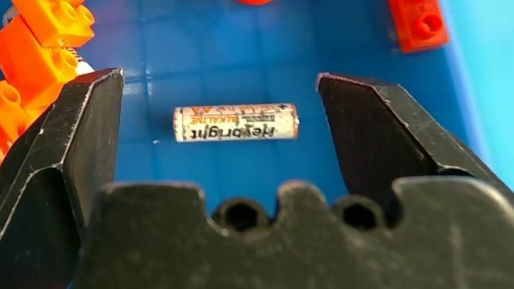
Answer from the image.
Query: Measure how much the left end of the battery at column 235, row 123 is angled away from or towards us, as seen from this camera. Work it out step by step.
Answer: Ends: left column 173, row 125; right column 298, row 120
Axis, right to left (right, down, forward): (-1.00, 0.05, -0.08)
Result: towards by 2°
